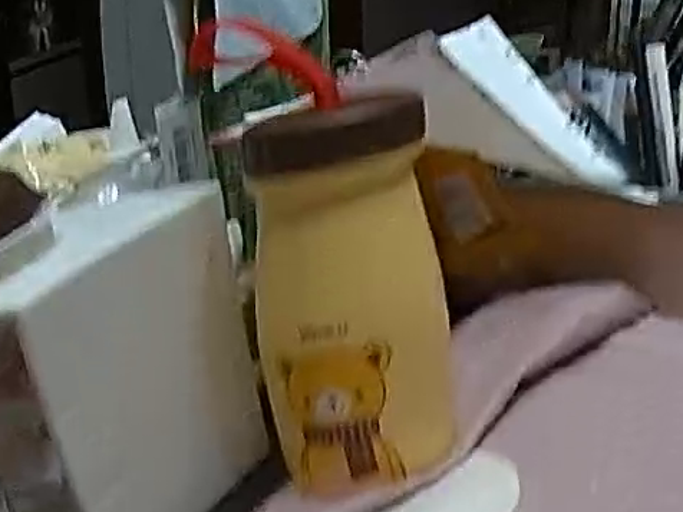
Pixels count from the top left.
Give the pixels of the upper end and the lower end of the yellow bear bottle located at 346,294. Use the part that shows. 340,98 and 366,491
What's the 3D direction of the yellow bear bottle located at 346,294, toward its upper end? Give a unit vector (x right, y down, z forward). [-0.11, -0.97, -0.20]
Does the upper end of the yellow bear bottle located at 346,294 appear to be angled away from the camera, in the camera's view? No
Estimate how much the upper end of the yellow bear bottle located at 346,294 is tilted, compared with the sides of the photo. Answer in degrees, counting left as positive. 4
